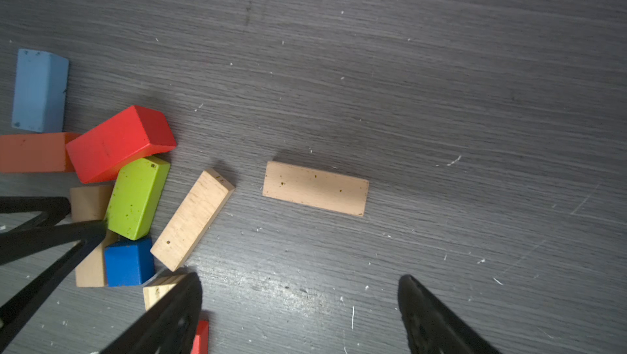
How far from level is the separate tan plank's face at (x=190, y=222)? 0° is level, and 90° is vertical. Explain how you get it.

Normal (right, down, forward): [-0.05, 0.11, -0.99]
Up: [-0.05, 0.11, -0.99]
Result: 0°.

